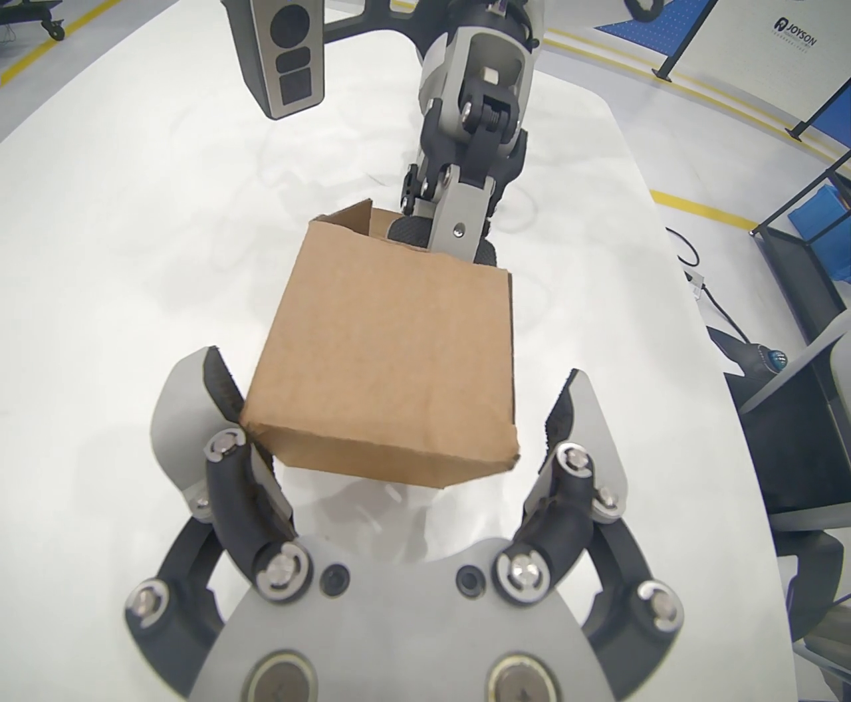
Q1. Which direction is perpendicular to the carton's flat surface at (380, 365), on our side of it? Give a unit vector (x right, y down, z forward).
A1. x=0.26, y=-0.46, z=-0.85

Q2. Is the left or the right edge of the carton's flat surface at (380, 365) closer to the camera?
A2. Left.

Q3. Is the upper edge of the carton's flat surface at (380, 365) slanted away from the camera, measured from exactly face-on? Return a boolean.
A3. True

